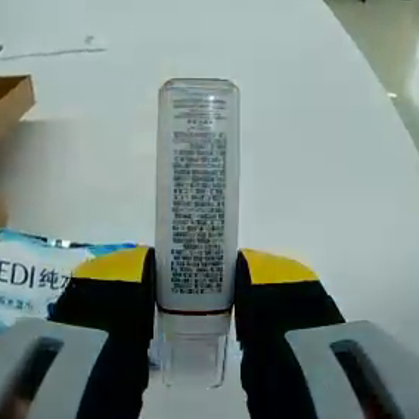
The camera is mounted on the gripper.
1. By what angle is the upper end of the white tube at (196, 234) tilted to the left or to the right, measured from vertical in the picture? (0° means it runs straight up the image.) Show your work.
Ends: upper (202, 79); lower (187, 385)
Result: 3 deg to the right.
